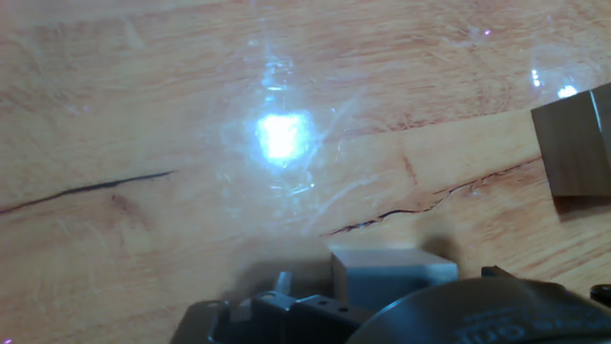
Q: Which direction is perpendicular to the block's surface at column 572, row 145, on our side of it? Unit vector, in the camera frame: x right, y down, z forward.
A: [-0.97, 0.23, -0.07]
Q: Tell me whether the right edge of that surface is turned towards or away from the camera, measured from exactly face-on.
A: towards
